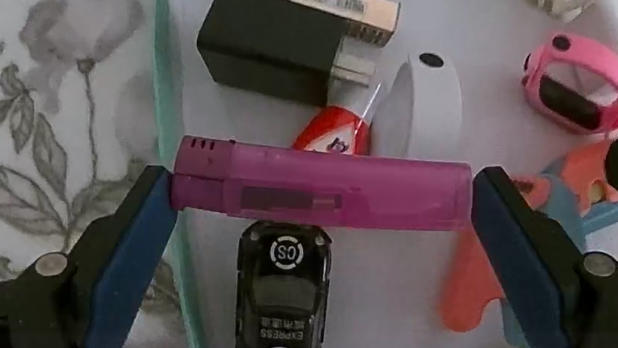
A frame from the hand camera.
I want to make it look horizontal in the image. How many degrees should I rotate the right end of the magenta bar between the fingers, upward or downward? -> turn it 6 degrees up
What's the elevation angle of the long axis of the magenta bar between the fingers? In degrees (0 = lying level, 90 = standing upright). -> 4 degrees
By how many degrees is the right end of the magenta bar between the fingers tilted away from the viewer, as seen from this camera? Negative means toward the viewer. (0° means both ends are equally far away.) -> 2
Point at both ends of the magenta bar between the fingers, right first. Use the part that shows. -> (x=472, y=200) and (x=173, y=171)
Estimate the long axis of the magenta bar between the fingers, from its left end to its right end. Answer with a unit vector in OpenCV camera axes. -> [0.99, 0.10, 0.01]
